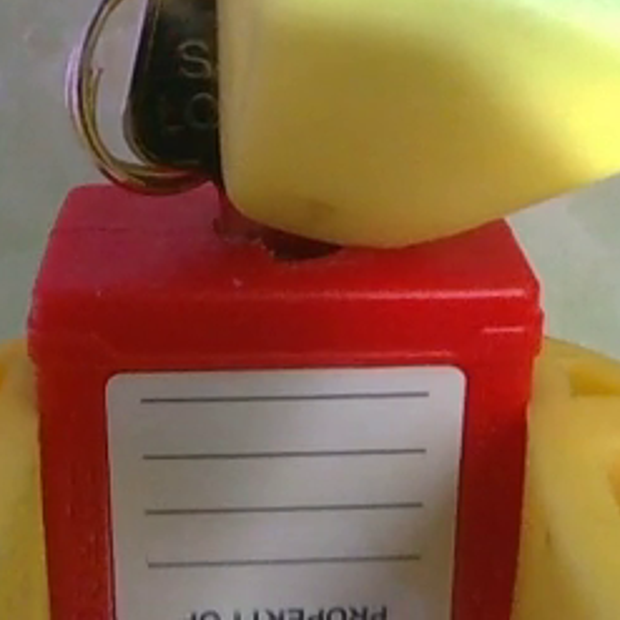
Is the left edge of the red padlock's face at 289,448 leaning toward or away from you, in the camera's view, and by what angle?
toward me by 4°
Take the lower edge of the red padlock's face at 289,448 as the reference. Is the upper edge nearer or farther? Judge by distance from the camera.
nearer
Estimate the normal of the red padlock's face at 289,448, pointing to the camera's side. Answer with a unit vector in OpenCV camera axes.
(0.07, 0.49, -0.87)
